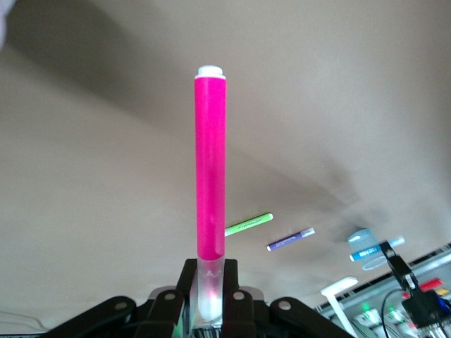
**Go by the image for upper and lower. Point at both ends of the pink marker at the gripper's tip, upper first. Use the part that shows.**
[211, 65] and [210, 320]

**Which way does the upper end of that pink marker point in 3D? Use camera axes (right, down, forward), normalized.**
x=0.02, y=-0.96, z=-0.29

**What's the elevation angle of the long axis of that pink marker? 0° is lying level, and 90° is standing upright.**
30°.

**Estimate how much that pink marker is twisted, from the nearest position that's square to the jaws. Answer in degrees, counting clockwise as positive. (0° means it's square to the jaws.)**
2

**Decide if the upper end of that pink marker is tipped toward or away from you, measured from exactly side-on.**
Toward.

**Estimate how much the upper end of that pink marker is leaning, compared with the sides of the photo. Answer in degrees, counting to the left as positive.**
0

